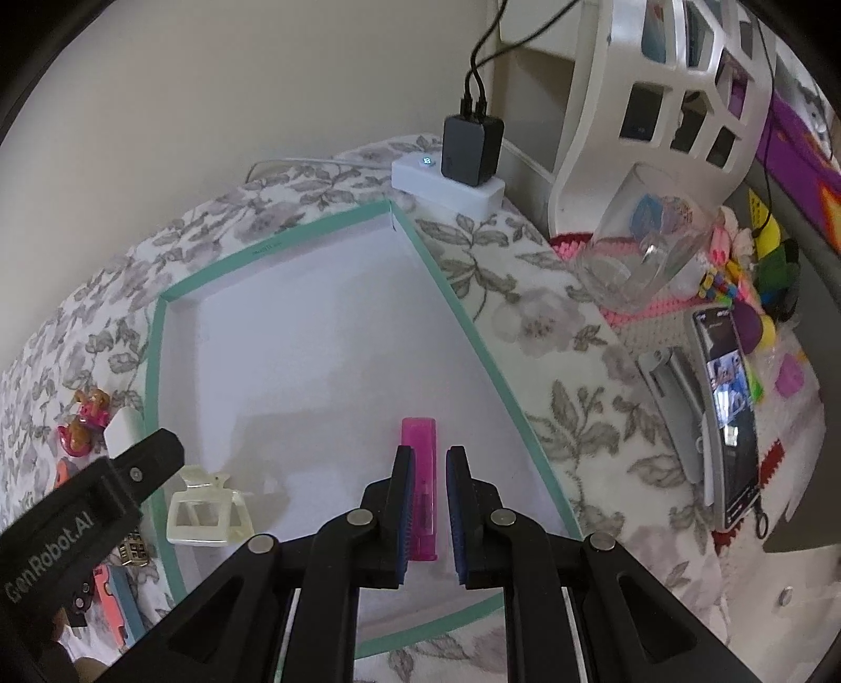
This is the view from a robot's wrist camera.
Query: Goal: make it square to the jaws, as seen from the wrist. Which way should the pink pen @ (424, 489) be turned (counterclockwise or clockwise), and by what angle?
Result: 0°.
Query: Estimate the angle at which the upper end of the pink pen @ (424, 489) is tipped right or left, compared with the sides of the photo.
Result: 0°.
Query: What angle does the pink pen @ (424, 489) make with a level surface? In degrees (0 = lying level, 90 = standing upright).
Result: 0°.
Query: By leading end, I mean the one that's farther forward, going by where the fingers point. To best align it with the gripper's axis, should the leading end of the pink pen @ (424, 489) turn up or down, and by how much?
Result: Turn it 48° down.
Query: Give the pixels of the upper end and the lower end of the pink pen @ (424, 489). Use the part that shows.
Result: (423, 417) and (424, 561)
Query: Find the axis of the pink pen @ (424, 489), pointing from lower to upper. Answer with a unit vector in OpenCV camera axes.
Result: (0.00, -0.84, 0.54)
